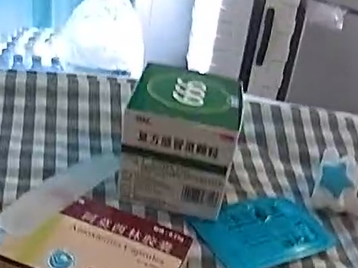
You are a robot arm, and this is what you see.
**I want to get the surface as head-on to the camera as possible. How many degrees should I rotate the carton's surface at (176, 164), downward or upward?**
Turn it up by 31°

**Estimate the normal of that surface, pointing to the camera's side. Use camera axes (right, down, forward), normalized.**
[-0.13, 0.47, -0.88]

